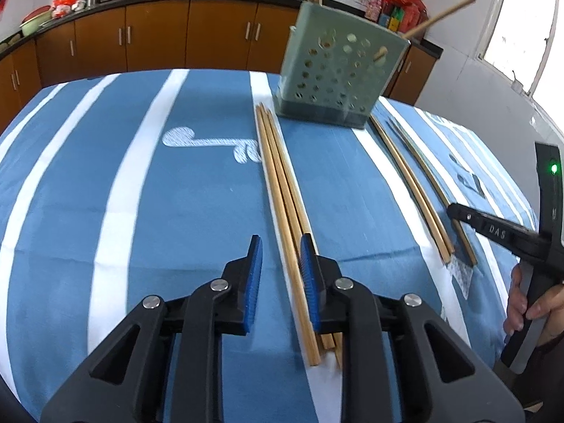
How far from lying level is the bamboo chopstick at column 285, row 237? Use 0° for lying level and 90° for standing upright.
0°
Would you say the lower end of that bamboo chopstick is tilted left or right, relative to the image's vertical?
right
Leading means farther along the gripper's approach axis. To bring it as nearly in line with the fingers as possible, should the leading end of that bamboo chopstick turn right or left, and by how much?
turn it 13° right
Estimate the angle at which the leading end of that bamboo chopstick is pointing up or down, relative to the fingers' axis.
34° up
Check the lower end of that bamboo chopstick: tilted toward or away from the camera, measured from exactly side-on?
toward the camera
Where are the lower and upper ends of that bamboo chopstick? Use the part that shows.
column 315, row 365 and column 257, row 107
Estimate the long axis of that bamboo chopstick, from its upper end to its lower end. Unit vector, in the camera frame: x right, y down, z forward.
(0.19, 0.82, -0.54)
